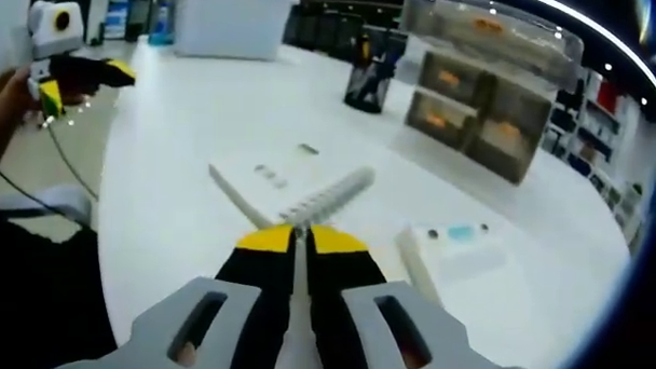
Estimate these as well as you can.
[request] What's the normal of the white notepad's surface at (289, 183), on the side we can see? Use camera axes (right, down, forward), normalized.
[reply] [0.21, -0.79, -0.58]
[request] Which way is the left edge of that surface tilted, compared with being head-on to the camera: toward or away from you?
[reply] toward
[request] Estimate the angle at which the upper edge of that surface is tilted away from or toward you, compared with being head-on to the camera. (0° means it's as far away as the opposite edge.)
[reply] away by 53°
